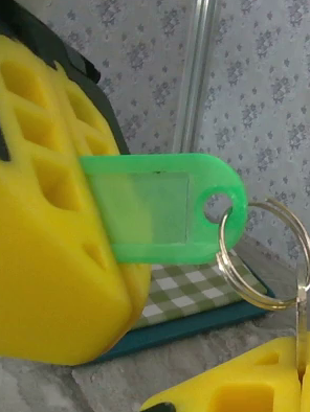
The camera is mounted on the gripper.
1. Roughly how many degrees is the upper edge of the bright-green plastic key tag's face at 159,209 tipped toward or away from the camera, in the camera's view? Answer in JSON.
{"direction": "away", "degrees": 3}
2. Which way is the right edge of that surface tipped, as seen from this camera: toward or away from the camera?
Toward
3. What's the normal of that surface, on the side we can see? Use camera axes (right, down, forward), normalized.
[-0.49, -0.06, -0.87]
